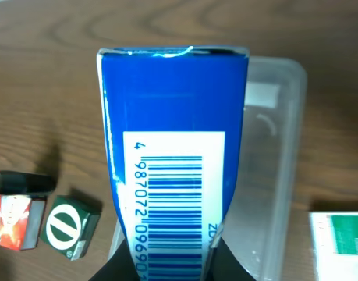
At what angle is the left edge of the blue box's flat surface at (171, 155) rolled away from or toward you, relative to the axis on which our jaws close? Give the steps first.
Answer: Normal (right, down, forward): [0.00, 0.16, -0.99]
Line between the fingertips: [1.00, 0.01, 0.02]
Result: 1° away from me
